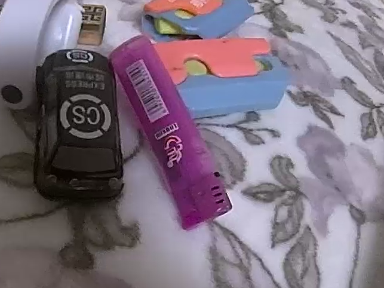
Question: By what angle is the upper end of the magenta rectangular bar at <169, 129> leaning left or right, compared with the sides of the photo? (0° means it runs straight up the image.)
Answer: Left by 26 deg.

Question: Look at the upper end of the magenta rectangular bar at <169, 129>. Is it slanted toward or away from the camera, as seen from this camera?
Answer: Away from the camera.

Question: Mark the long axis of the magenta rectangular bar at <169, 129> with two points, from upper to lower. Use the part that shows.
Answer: <124, 42> and <209, 220>

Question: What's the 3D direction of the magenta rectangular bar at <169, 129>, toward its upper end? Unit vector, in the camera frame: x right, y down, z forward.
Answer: x=-0.40, y=-0.88, z=0.26

